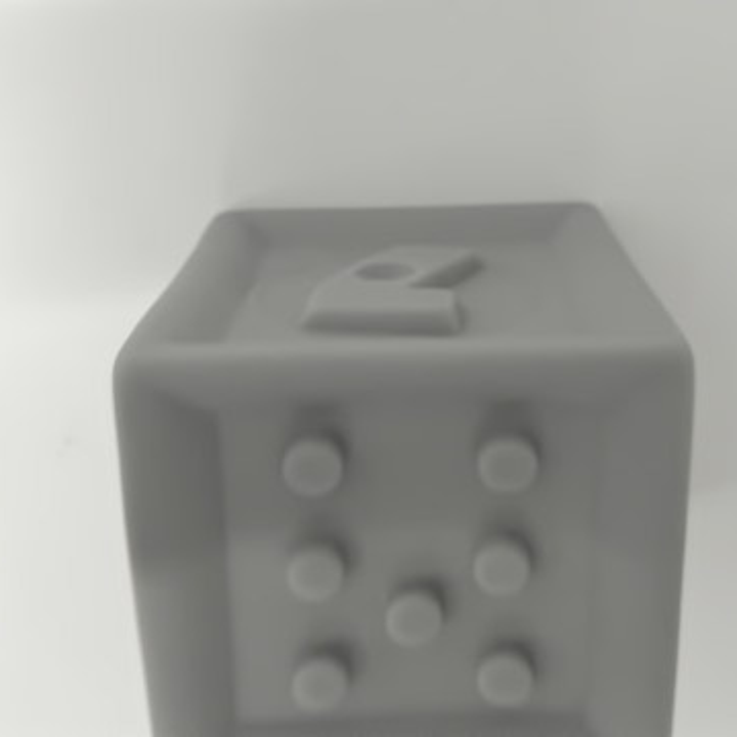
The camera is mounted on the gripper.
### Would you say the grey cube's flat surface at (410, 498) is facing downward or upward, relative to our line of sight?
down

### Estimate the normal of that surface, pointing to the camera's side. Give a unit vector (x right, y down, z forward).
x=-0.02, y=0.42, z=-0.91

